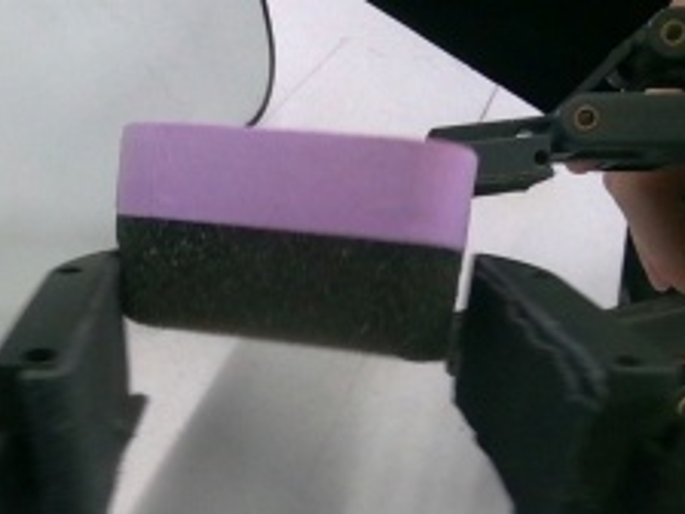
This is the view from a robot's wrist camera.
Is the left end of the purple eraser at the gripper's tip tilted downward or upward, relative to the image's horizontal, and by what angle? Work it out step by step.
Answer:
Ends: left <122, 171>; right <471, 198>
Result: up by 4 degrees
